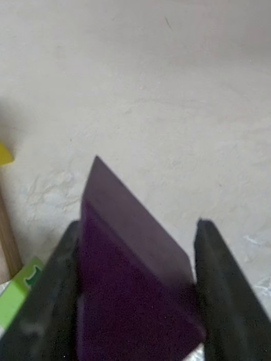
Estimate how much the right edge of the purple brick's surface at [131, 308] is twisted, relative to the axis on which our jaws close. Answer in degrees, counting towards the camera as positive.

0

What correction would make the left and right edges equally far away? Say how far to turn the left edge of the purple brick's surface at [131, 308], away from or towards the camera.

turn it 3° towards the camera

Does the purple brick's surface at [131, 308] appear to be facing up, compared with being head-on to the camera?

no

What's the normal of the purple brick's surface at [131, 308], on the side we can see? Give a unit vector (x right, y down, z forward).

(-0.03, 0.38, -0.92)

